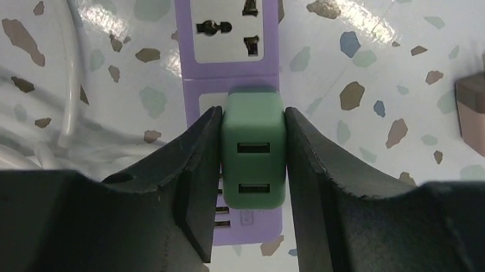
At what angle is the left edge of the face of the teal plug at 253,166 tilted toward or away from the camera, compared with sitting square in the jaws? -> 1 degree toward the camera
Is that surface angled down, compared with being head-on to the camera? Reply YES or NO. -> YES
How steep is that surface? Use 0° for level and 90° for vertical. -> 3 degrees
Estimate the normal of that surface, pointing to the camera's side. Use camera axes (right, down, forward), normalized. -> (-0.02, 0.41, -0.91)
